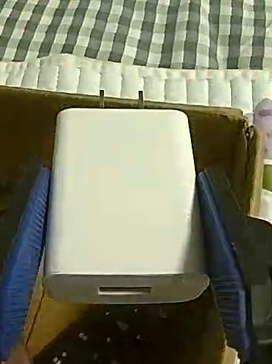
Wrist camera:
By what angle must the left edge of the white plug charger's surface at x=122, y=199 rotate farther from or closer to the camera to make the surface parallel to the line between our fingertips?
turn it 1° farther from the camera
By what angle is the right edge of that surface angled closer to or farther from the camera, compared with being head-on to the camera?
2° farther from the camera
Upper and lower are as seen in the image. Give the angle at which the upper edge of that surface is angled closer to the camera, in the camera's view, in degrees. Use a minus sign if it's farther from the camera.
-25
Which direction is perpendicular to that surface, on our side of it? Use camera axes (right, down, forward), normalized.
x=0.05, y=-0.46, z=-0.89
